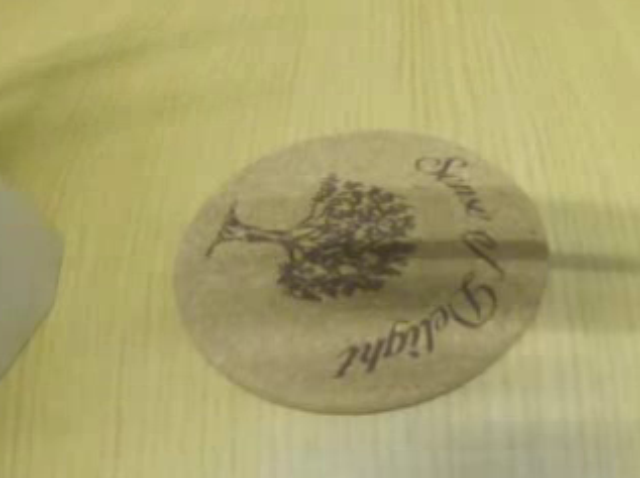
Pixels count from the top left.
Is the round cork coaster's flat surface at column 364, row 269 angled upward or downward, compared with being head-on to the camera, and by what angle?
upward by 33 degrees
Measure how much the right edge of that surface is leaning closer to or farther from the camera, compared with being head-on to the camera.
closer to the camera by 5 degrees
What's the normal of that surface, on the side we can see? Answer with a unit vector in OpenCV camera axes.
[-0.14, -0.58, -0.80]
